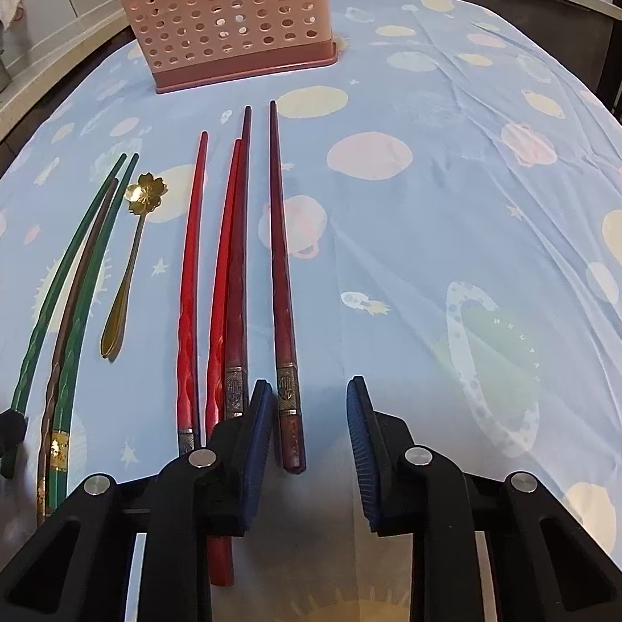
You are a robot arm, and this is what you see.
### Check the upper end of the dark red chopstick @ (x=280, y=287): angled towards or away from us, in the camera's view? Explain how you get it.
Ends: upper (x=273, y=101); lower (x=294, y=473)
Axis, lower to upper (right, down, forward): (-0.09, -0.87, 0.49)
Result: away from us

